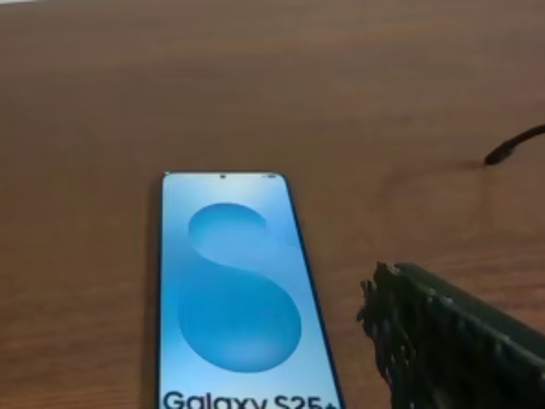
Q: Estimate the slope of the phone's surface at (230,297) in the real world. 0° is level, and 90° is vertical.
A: 1°
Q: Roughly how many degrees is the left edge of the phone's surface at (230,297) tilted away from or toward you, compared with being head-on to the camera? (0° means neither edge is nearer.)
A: 5° toward me
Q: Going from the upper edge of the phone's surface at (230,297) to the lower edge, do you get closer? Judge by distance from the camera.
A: yes
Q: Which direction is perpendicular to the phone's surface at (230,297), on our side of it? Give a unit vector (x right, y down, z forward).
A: (0.10, -0.73, -0.67)
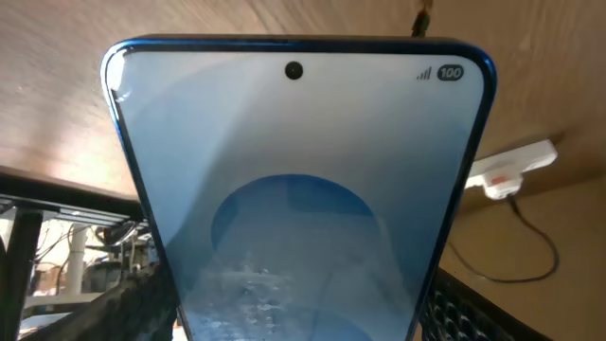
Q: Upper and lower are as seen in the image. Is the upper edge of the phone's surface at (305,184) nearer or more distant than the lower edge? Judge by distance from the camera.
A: nearer
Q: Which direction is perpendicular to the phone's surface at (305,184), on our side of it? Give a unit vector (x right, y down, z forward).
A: (-0.05, 0.48, -0.87)
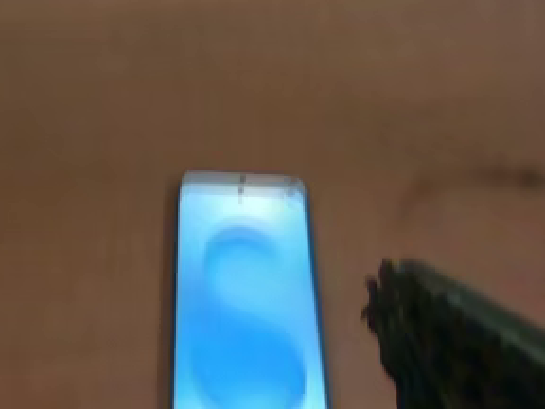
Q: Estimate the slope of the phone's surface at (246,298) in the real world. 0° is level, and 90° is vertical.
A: 2°
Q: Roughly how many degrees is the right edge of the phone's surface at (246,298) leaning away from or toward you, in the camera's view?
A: 6° away from me
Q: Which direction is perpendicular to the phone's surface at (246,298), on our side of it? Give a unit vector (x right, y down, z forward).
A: (0.13, -0.44, -0.89)
